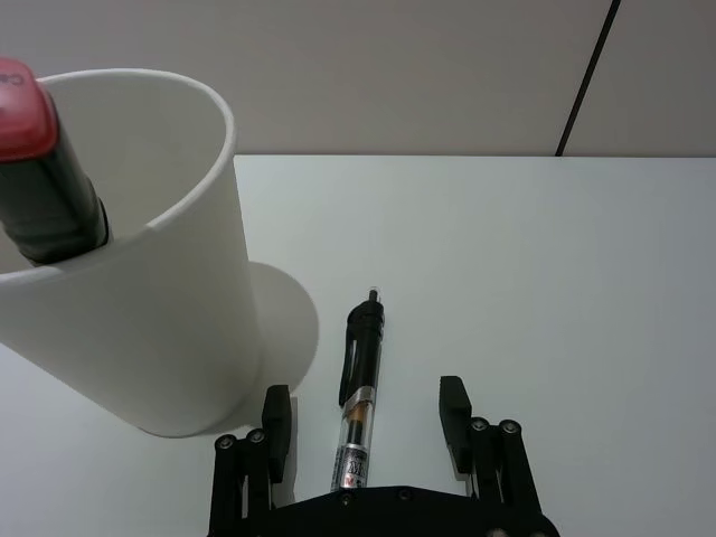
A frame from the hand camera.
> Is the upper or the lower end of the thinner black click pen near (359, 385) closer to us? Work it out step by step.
Ends: upper (368, 288); lower (350, 492)
Axis, lower to upper (right, down, forward): [0.08, -0.77, 0.63]
Result: Lower
